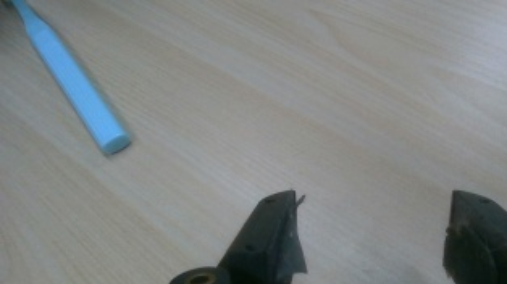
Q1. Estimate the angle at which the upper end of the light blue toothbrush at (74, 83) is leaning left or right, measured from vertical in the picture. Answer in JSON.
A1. {"direction": "left", "degrees": 35}

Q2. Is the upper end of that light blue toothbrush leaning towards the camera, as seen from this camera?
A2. No.

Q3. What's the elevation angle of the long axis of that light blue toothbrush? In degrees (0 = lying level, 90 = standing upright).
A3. 0°.

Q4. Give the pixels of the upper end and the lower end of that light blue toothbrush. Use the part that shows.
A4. (15, 0) and (119, 149)

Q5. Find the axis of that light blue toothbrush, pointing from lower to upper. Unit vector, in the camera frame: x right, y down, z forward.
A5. x=-0.54, y=-0.59, z=0.60

